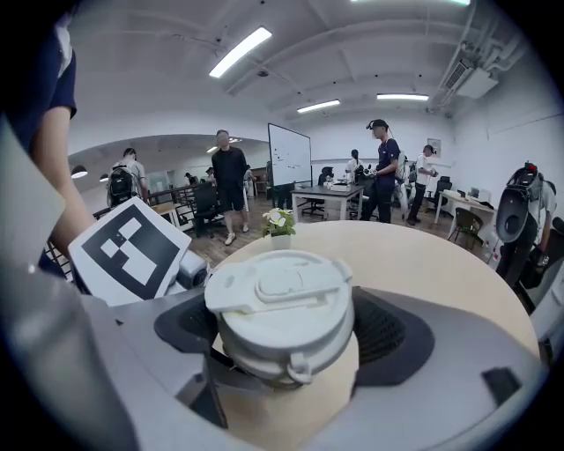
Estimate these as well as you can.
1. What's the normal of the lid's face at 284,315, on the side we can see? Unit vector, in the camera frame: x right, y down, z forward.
[-0.04, -0.77, -0.64]
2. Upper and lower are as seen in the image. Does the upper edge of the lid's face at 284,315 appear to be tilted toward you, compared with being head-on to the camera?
no
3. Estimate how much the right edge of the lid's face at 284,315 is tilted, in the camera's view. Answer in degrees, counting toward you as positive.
2
